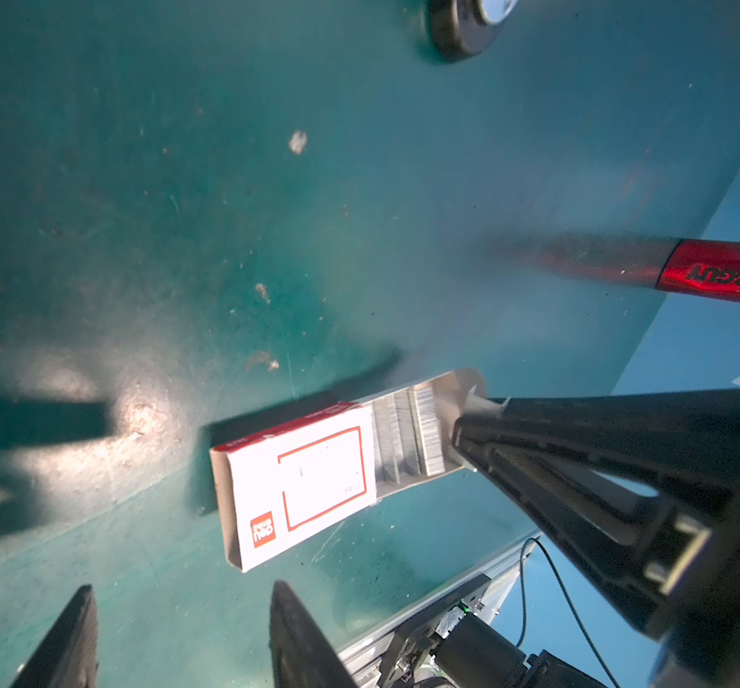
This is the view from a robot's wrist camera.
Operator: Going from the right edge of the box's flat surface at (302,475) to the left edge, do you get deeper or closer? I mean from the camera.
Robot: closer
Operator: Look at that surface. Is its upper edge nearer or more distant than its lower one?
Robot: nearer
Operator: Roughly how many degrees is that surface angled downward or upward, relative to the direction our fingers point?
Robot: 16 deg up
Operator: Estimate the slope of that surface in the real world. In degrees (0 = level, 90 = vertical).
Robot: 13 deg
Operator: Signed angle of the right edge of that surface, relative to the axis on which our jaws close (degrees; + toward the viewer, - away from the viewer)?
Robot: -27
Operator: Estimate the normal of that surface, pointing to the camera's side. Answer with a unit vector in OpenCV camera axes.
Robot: (0.80, 0.14, -0.59)
